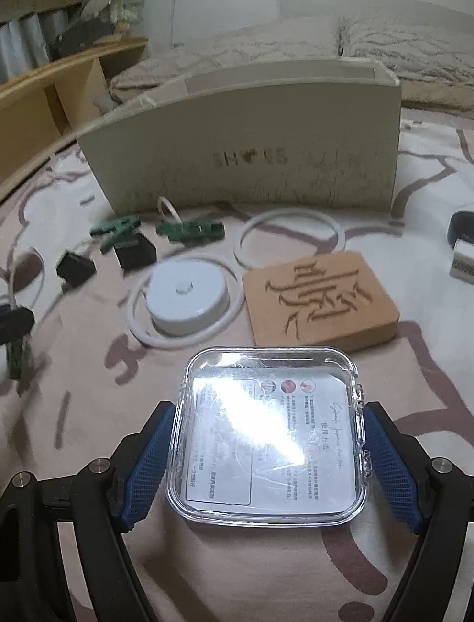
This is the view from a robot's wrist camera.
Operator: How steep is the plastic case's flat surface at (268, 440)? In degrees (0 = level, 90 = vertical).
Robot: 5°
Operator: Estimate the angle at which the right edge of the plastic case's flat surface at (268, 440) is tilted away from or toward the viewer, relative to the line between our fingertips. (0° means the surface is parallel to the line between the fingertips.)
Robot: 3° toward
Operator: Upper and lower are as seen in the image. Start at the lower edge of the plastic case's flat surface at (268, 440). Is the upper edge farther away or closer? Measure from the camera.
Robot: farther away
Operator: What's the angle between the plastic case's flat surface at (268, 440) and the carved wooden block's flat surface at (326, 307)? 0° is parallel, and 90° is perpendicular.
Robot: 6°
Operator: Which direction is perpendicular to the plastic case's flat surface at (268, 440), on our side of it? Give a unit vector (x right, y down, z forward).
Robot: x=-0.13, y=-0.61, z=-0.78
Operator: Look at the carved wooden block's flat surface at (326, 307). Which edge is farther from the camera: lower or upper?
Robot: upper
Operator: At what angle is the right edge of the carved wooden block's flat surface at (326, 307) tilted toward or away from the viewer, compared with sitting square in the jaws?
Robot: 7° toward
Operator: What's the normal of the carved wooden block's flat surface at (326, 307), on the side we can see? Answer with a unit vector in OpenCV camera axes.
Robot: x=-0.21, y=-0.66, z=-0.72
